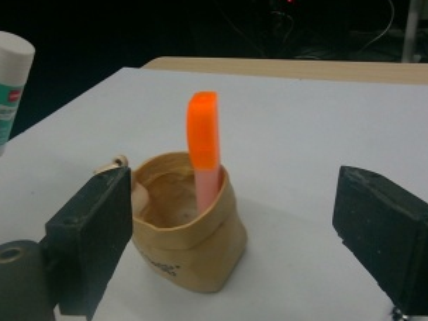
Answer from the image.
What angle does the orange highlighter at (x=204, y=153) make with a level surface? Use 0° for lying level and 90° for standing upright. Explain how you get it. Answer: Ends: upper (x=201, y=92); lower (x=208, y=214)
Axis, lower to upper (right, down, forward): x=-0.04, y=-0.91, z=-0.41
Up: x=-0.24, y=-0.75, z=-0.61
Result: 71 degrees
